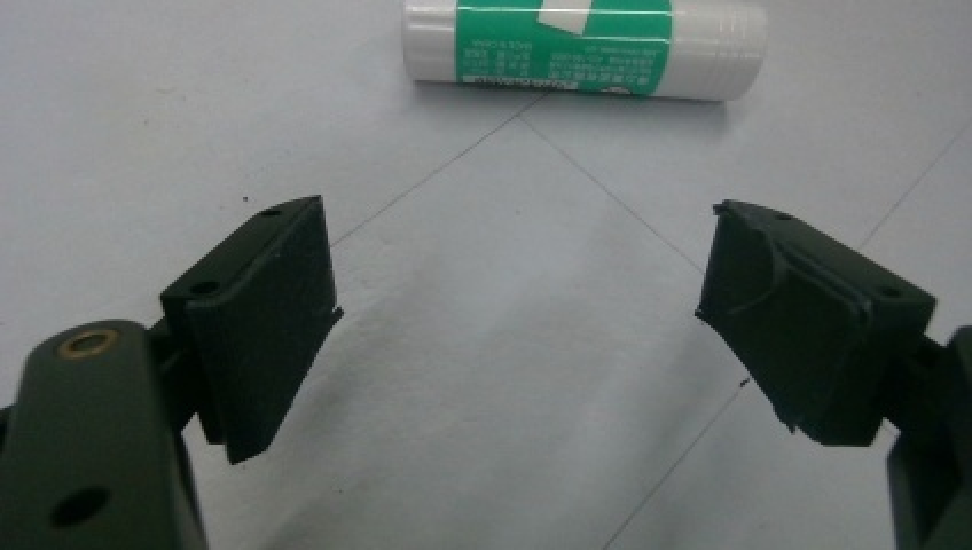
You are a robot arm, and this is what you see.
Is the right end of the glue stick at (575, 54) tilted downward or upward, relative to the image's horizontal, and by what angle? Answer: Down by 2°
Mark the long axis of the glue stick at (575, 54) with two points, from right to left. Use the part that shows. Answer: (762, 60) and (404, 49)
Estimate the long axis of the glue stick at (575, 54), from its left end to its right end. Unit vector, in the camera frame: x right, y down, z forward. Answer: (1.00, 0.05, -0.05)
